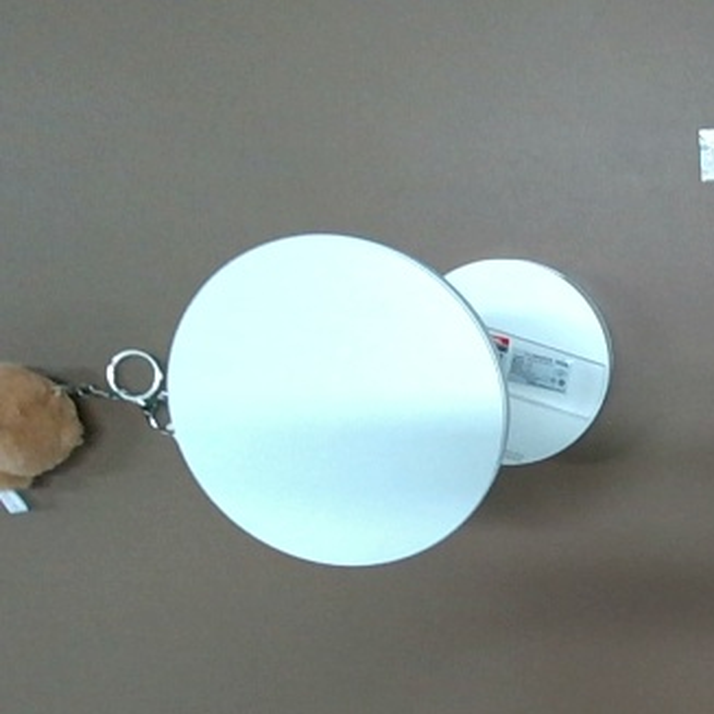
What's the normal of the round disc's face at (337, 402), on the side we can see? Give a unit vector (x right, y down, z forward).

x=-0.31, y=0.12, z=-0.94

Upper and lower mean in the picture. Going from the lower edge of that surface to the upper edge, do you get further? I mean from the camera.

no

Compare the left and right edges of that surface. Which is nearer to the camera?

right

